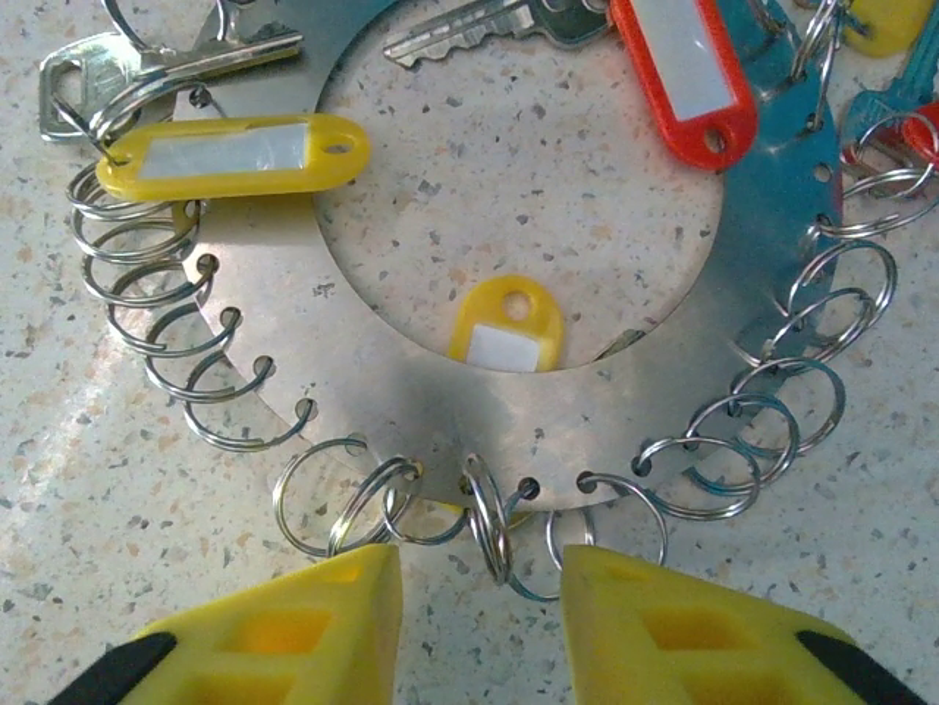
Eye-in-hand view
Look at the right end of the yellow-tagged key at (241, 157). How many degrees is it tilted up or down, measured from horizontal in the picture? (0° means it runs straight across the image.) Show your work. Ends: right (369, 147); left (95, 169)
Result: up by 4 deg
